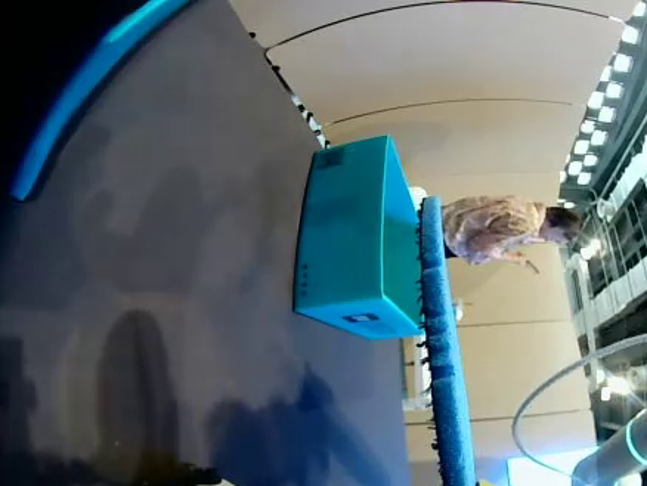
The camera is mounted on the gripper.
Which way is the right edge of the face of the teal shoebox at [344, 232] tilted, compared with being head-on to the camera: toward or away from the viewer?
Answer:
toward
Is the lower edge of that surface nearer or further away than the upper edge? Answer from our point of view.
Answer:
nearer
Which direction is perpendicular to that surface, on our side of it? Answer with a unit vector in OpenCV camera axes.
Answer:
[-0.48, -0.39, -0.79]
